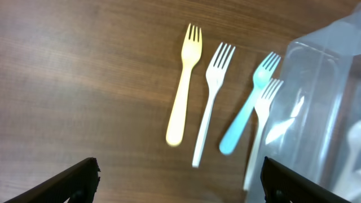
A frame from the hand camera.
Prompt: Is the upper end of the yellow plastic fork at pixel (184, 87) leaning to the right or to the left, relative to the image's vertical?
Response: Right.

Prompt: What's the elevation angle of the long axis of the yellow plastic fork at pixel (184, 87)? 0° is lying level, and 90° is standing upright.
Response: 1°.

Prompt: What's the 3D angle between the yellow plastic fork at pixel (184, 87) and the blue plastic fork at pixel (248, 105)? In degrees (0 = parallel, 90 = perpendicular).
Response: 18°.

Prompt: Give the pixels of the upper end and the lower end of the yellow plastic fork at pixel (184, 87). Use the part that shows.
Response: (195, 25) and (172, 146)

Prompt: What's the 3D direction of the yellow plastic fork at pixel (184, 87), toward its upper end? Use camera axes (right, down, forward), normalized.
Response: (0.19, -0.98, -0.01)

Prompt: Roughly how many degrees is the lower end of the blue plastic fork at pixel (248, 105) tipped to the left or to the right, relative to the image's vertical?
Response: Left by 27°.

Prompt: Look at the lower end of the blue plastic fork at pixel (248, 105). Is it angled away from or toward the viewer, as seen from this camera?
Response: Toward.

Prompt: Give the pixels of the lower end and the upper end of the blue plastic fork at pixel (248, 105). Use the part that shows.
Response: (223, 153) and (274, 52)

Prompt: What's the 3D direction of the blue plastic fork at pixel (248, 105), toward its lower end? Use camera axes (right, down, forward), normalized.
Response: (-0.47, 0.88, -0.08)

